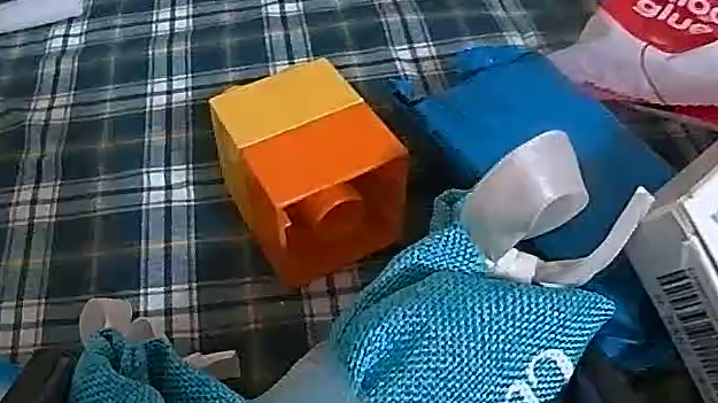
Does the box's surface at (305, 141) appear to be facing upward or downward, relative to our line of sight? Upward.
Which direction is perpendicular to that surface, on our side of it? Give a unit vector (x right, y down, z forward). x=0.01, y=-0.63, z=-0.78
